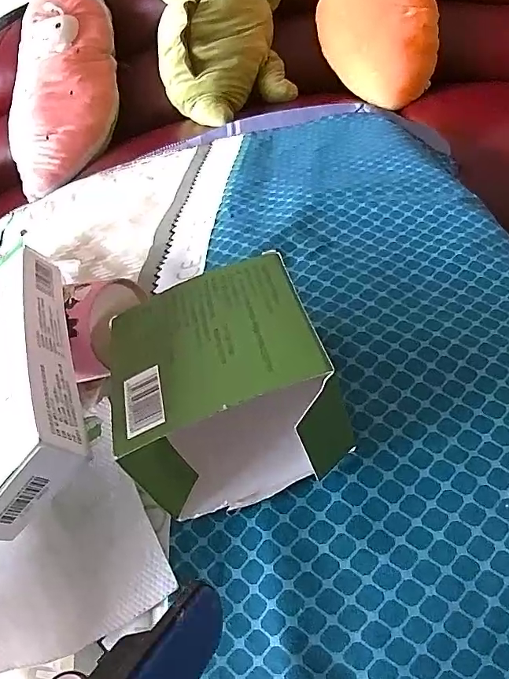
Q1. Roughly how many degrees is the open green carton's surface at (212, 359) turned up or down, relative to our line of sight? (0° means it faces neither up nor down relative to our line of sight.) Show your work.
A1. Normal (right, down, forward): x=-0.27, y=-0.70, z=-0.66
Result: Up by 45 degrees

